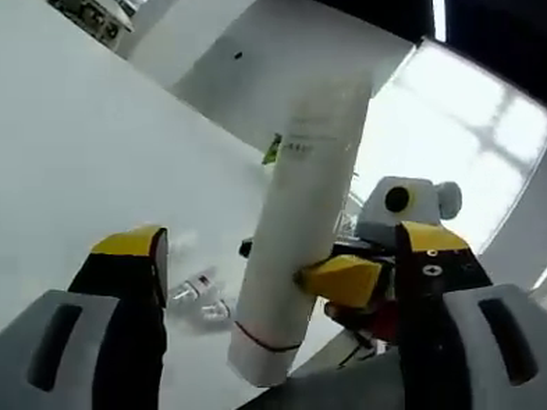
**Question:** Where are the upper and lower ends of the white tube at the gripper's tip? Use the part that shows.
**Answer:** x=338, y=70 and x=243, y=381

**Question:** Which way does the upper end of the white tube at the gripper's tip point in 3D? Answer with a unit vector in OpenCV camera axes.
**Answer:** (0.28, -0.96, -0.09)

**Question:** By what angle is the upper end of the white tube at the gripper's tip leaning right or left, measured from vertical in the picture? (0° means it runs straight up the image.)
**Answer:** 17° right

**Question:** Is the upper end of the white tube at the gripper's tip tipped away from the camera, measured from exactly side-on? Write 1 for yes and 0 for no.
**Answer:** 0

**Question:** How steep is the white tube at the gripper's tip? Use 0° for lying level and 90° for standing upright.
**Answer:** 63°

